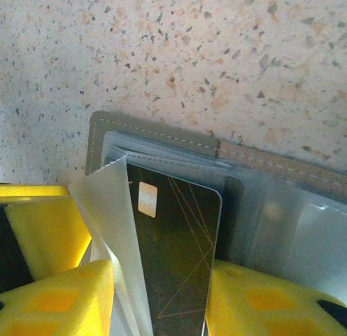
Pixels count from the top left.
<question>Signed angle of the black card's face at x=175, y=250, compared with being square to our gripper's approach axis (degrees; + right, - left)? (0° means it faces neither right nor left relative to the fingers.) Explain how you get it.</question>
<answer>Normal (right, down, forward): [-0.58, 0.16, -0.80]
Fingers: [-0.06, -0.43, 0.90]
Result: -40</answer>
